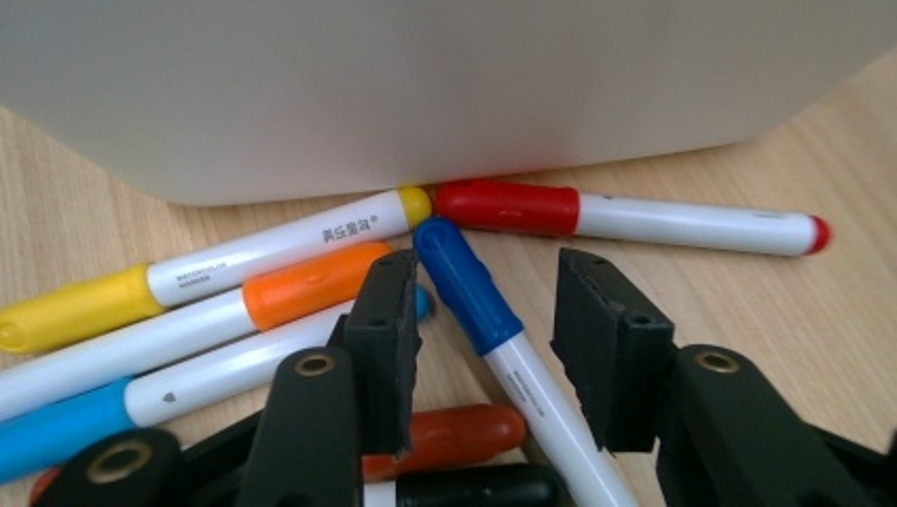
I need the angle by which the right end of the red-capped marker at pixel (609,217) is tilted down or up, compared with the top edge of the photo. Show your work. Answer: Ends: right (830,239); left (436,199)
Result: Down by 6 deg
